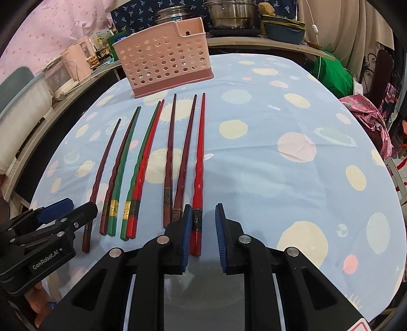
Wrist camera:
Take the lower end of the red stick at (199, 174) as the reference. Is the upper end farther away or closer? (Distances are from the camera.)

Farther away

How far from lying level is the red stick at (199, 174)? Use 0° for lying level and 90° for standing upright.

0 deg

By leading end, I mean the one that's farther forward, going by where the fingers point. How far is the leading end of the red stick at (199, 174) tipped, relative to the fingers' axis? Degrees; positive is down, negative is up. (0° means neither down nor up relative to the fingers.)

-39

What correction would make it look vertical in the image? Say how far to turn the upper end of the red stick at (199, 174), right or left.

Turn it left by 3 deg

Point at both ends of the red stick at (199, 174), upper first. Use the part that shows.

(203, 93) and (195, 256)

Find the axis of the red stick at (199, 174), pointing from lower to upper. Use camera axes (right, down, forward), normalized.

x=0.03, y=-0.79, z=0.61

